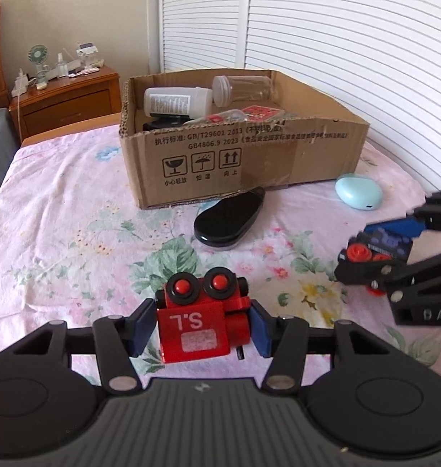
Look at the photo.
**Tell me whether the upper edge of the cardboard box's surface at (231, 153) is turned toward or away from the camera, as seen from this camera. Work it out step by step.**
Normal (right, down, forward): (0.29, 0.70, -0.65)
Result: toward

